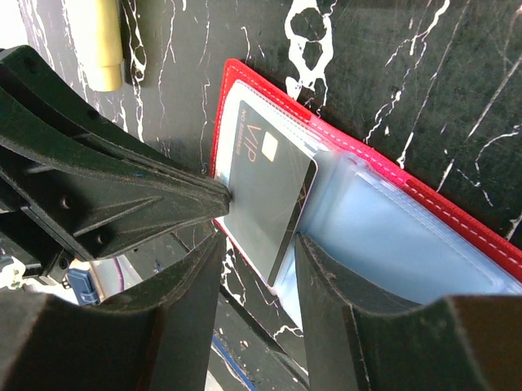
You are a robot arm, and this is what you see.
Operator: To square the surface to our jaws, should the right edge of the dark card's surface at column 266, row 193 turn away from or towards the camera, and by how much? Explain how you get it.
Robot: Normal (right, down, forward): [-0.78, 0.27, -0.56]
Line between the fingertips: [1.00, 0.00, 0.00]
Result: turn it away from the camera by 52°
